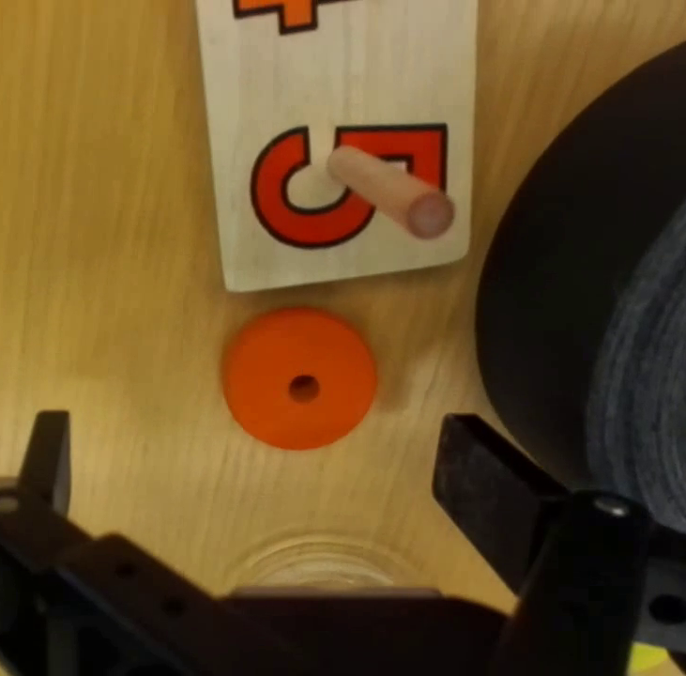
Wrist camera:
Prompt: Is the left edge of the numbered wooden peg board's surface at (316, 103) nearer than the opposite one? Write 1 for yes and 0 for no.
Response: 1

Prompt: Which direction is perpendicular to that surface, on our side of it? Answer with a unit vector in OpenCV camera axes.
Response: (0.24, 0.35, -0.91)

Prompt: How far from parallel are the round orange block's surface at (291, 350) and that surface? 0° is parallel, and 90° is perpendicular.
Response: 1°

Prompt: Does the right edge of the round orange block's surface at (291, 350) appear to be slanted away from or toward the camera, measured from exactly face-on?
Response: Away

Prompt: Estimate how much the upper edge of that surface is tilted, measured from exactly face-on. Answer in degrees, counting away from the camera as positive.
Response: -23

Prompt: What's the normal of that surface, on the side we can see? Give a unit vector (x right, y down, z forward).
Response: (0.22, 0.37, -0.90)

